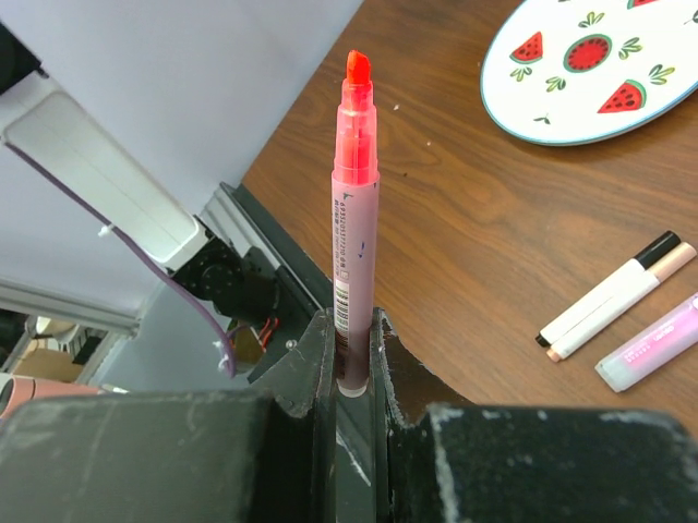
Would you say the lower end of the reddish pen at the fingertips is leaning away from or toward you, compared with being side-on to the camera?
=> away
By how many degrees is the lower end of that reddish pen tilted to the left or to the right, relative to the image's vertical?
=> 1° left
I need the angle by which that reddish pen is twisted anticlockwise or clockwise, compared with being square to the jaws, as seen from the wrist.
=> 1° clockwise
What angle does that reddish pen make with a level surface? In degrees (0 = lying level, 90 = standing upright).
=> 43°
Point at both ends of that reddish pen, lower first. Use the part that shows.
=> 351,396 and 357,50
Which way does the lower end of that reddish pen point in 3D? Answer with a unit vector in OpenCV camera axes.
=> x=-0.01, y=0.82, z=0.57
